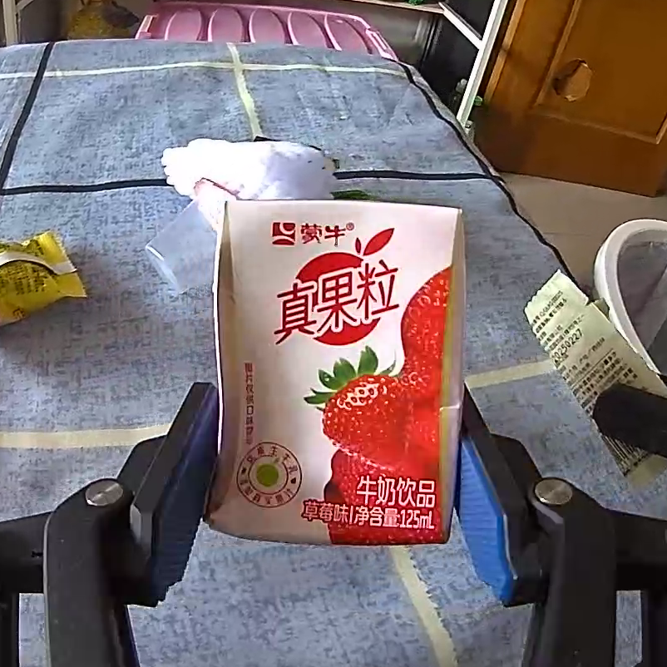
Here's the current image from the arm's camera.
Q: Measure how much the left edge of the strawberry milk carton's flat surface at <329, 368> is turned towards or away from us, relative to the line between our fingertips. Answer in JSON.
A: {"direction": "towards", "degrees": 1}
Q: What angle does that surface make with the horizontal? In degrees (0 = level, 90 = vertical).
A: 40 degrees
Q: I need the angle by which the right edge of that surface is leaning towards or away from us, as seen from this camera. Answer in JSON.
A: {"direction": "away", "degrees": 1}
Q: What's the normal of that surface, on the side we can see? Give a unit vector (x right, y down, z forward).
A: (0.03, 0.04, -1.00)
